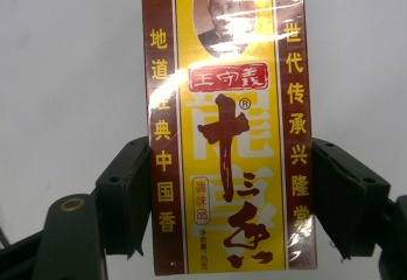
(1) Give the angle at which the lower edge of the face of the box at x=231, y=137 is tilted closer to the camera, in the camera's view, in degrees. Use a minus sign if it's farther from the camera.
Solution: 0
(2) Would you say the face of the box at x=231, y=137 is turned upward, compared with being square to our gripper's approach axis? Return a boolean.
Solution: True
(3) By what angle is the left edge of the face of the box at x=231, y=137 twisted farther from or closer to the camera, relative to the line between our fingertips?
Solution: 1 deg farther
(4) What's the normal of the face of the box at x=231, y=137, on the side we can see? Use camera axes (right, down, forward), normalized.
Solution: x=-0.01, y=0.01, z=-1.00
